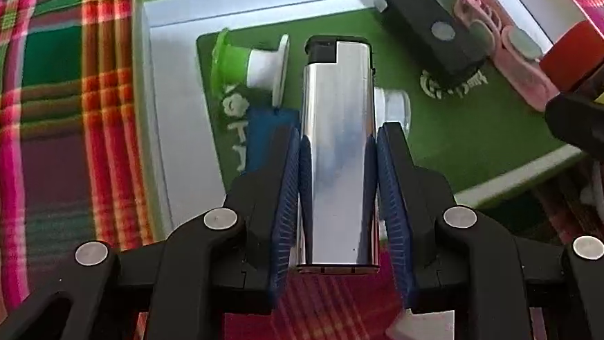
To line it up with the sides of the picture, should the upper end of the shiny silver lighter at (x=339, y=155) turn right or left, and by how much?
0 degrees

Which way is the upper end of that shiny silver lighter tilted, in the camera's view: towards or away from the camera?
away from the camera

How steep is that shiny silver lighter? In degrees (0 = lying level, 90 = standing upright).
8 degrees

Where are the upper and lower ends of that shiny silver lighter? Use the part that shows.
(x=339, y=35) and (x=339, y=273)

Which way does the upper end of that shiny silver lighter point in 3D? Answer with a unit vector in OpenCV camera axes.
(0.04, -0.96, 0.27)

